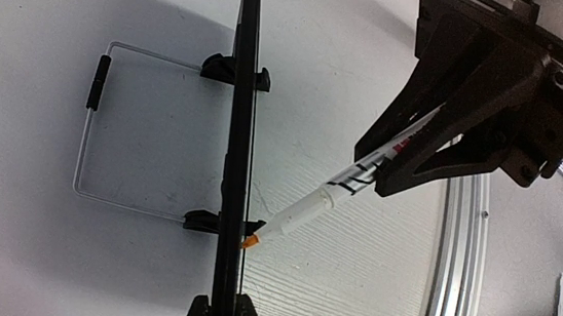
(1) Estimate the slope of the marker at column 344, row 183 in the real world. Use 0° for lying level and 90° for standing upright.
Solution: 23 deg
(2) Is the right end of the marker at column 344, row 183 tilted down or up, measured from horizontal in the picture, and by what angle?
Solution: Up by 35 deg
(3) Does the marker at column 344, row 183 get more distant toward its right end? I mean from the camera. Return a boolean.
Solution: True
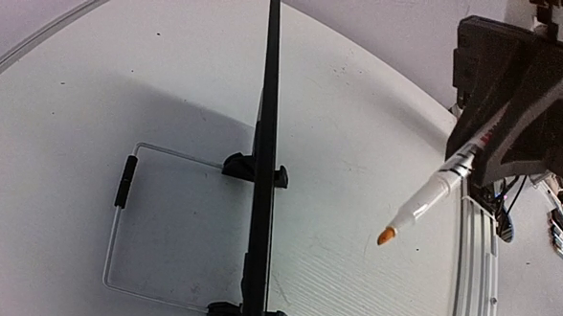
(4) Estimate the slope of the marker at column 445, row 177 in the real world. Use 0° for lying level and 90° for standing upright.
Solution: 20 deg
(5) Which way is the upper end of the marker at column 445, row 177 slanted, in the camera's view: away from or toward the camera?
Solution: Away
